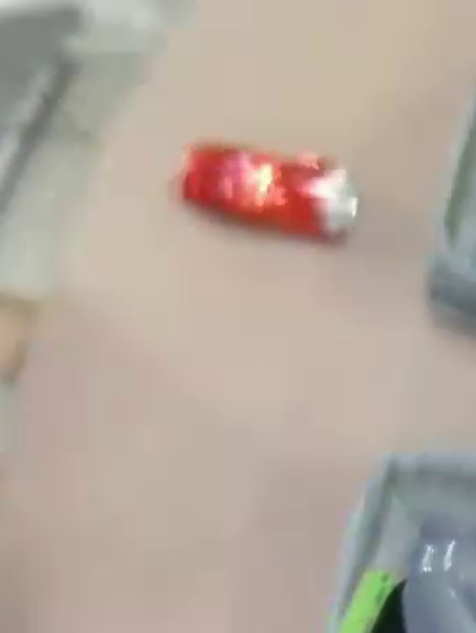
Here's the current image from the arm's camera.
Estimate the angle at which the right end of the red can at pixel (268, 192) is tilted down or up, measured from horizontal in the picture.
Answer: 14° down
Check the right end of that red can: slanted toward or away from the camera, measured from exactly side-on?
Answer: Toward
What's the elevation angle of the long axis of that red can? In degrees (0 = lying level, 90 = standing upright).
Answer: 5°
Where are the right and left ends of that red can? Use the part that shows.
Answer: (355, 214) and (180, 171)
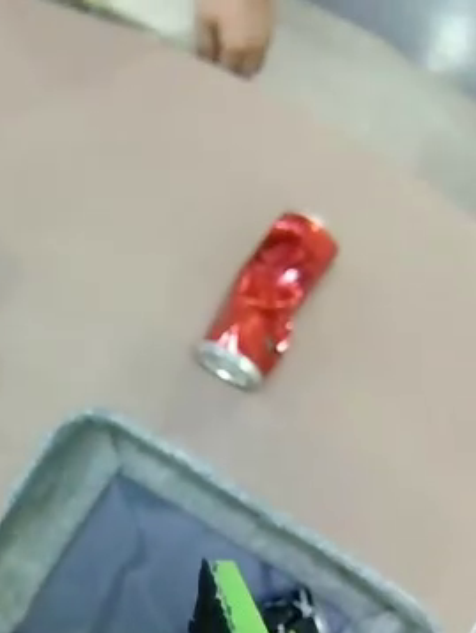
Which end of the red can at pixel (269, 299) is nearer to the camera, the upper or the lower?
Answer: Lower
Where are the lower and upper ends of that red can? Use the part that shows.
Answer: (221, 378) and (315, 218)
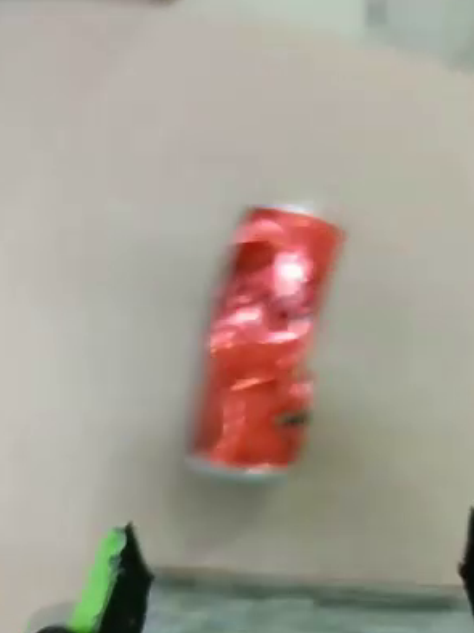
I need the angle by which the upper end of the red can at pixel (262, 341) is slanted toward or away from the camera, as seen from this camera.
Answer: 1° away
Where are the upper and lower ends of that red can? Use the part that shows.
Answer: (289, 203) and (236, 479)
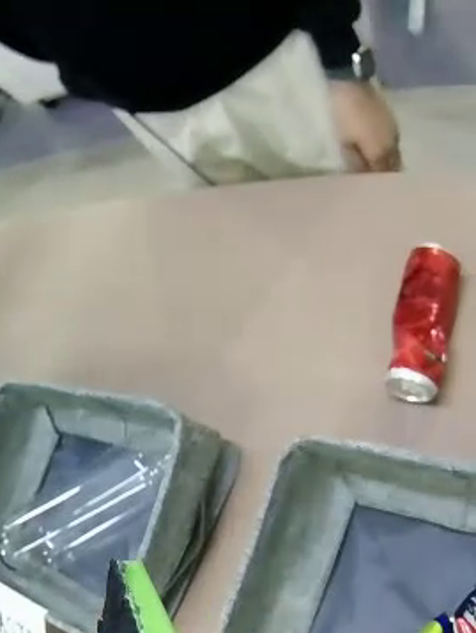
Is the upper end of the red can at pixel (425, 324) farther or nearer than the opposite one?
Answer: Farther
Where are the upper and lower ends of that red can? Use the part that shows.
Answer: (436, 244) and (410, 403)
